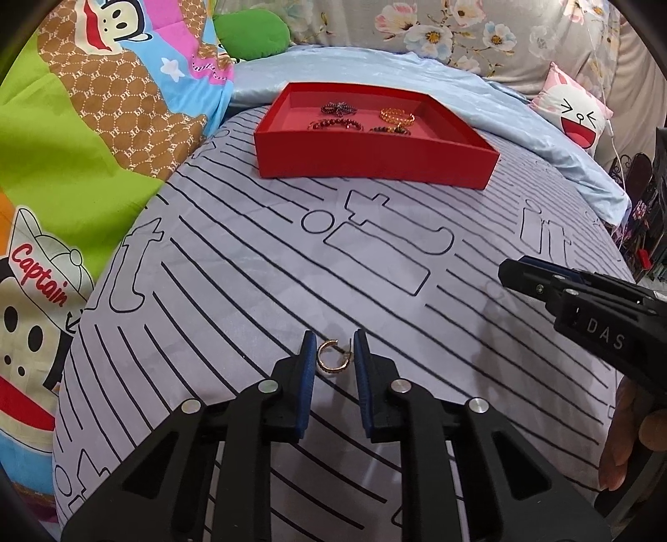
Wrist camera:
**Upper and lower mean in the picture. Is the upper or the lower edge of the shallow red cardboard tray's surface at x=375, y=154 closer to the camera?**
upper

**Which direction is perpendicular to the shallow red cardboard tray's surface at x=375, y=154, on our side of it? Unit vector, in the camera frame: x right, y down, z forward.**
(0.03, 0.82, -0.57)

